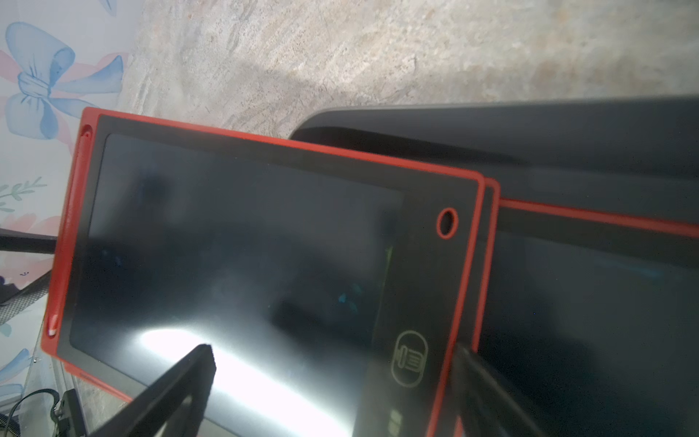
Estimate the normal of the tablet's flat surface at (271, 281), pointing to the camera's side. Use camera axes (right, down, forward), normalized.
[-0.22, -0.08, -0.97]
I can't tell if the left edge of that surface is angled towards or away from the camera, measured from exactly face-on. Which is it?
Away.
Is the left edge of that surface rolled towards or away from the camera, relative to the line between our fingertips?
Away.
